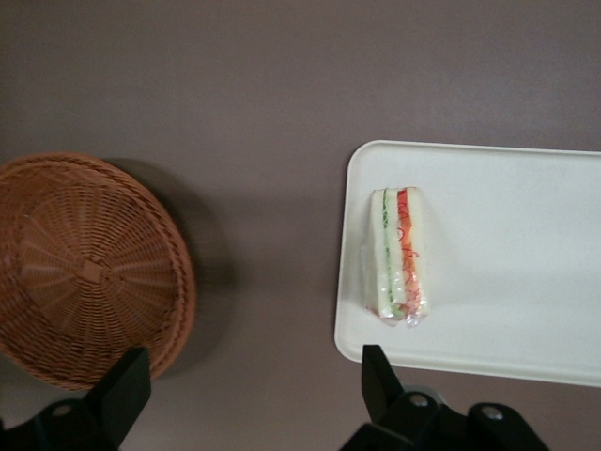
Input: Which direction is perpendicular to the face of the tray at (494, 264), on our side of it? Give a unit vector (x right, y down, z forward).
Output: (-0.12, 0.20, -0.97)
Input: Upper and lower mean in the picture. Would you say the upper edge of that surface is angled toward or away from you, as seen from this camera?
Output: toward
